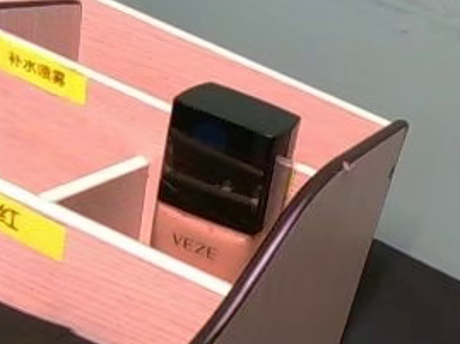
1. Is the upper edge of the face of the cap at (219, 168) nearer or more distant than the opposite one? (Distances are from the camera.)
nearer
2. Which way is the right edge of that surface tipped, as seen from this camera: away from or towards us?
towards
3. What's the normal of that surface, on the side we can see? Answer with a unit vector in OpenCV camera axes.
x=-0.41, y=0.36, z=-0.84
